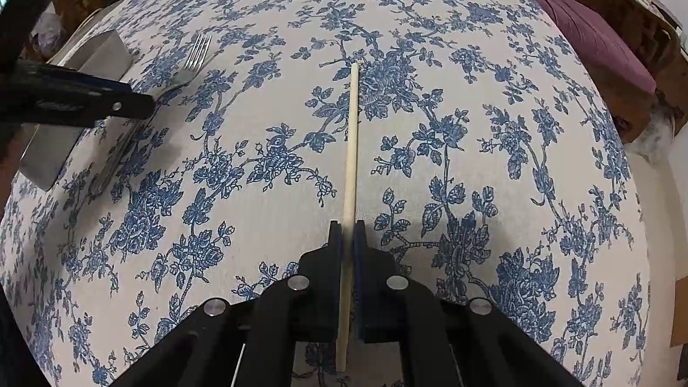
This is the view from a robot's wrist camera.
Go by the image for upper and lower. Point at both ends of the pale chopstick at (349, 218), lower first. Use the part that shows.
(342, 372) and (355, 62)
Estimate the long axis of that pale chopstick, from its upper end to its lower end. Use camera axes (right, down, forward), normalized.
(-0.05, 0.92, -0.39)
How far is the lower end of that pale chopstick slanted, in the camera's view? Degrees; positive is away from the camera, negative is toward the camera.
-25
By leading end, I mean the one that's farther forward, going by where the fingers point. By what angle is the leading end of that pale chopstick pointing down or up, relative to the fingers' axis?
Up by 46°.
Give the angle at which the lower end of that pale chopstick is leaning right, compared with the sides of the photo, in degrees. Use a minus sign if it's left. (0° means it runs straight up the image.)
-2
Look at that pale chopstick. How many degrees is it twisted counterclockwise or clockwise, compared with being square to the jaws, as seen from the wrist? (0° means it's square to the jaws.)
Clockwise by 3°.
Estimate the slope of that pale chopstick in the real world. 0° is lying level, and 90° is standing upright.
3°.
